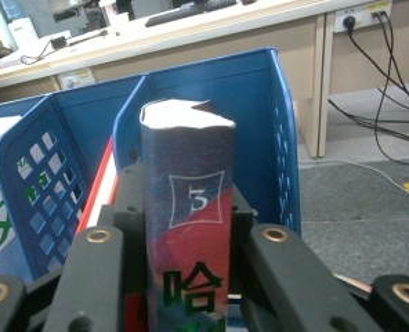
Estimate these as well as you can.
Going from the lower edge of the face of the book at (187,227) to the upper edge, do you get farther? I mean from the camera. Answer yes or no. no
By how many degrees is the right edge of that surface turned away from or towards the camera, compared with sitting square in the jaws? away from the camera by 3°
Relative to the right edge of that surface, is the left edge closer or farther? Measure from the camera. closer
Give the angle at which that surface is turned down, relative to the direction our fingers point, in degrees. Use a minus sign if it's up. -4
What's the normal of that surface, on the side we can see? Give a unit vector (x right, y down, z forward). (0.24, 0.25, -0.94)
